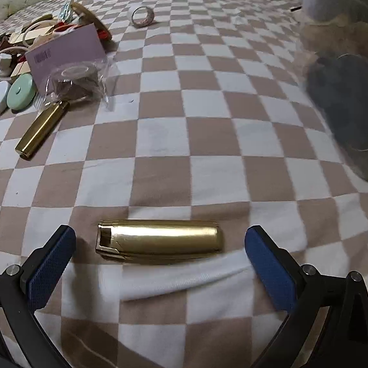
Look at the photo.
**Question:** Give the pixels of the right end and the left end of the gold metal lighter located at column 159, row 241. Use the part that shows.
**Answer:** column 222, row 237 and column 95, row 240

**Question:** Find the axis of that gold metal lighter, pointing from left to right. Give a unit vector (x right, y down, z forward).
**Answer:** (1.00, -0.05, 0.07)

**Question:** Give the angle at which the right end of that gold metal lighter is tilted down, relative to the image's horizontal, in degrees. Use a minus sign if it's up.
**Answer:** -2

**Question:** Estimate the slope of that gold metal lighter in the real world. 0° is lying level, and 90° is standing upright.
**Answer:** 0 deg

